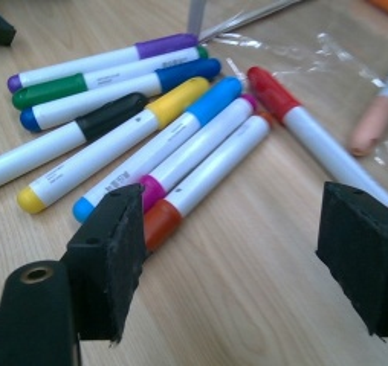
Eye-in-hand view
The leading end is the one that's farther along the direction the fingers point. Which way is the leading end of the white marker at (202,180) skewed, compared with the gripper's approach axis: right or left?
right
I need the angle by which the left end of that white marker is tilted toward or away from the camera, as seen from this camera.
29 deg toward
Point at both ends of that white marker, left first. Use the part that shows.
(139,241) and (265,120)
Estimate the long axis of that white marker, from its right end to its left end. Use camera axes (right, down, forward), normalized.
(-0.65, 0.62, -0.43)
